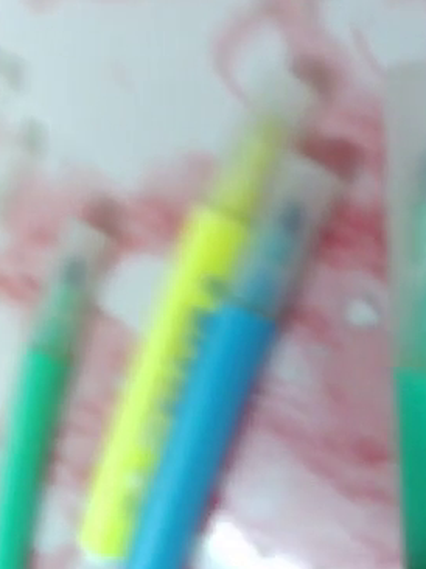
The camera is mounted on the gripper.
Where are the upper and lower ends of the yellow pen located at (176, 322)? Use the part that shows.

(287, 93) and (94, 558)

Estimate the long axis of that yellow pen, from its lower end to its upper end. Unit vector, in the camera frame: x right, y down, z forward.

x=0.42, y=-0.90, z=-0.09

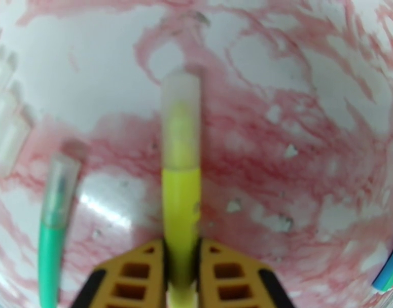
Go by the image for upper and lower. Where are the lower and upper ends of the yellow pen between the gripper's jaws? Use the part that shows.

(181, 307) and (182, 71)

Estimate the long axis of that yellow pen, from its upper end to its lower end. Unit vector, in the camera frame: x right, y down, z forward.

x=-0.01, y=1.00, z=0.02

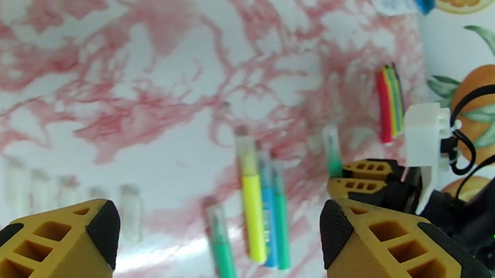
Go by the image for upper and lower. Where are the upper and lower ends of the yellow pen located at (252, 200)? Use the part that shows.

(245, 135) and (259, 263)

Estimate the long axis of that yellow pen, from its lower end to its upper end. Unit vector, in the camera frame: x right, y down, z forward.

x=-0.12, y=-0.99, z=-0.10

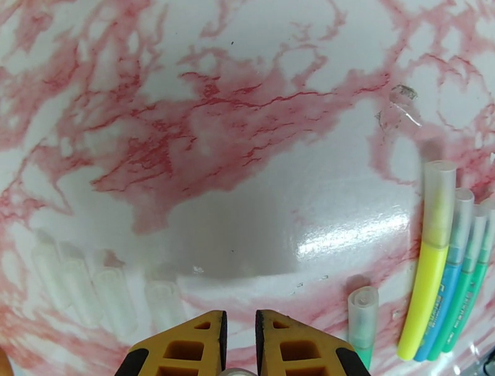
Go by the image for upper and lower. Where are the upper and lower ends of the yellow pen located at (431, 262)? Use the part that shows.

(439, 160) and (403, 359)

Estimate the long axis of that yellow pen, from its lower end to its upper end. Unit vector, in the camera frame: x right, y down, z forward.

x=-0.20, y=-0.94, z=-0.27

